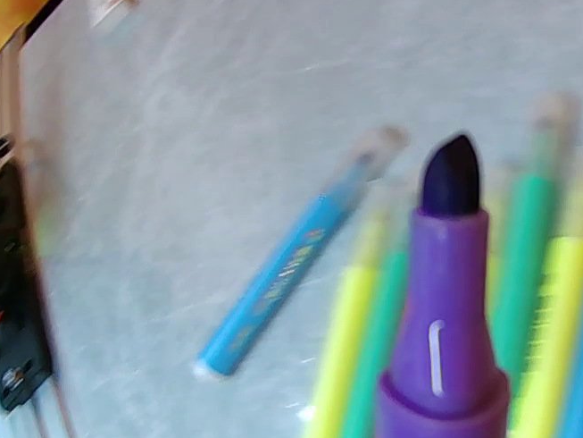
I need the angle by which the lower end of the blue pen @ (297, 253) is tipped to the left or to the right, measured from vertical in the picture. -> 37° to the left
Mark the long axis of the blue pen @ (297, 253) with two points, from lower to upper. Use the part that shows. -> (203, 380) and (394, 126)
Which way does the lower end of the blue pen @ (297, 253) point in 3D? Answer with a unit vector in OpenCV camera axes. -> (-0.61, 0.79, -0.02)
